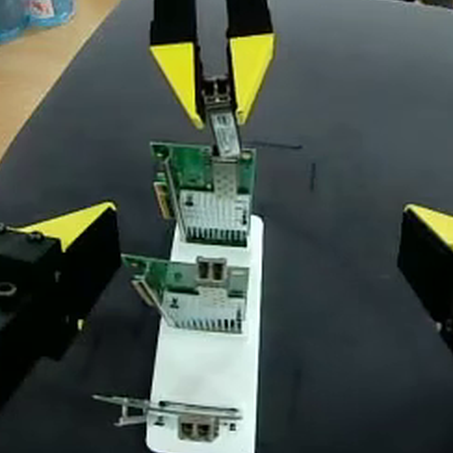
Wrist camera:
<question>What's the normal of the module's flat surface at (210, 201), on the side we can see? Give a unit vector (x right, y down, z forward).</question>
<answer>[-0.07, 0.88, -0.48]</answer>
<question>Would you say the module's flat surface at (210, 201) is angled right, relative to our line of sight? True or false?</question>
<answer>false</answer>
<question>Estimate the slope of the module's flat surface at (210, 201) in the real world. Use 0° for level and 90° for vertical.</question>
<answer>88°</answer>
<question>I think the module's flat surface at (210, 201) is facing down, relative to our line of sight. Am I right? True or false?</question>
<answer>true</answer>
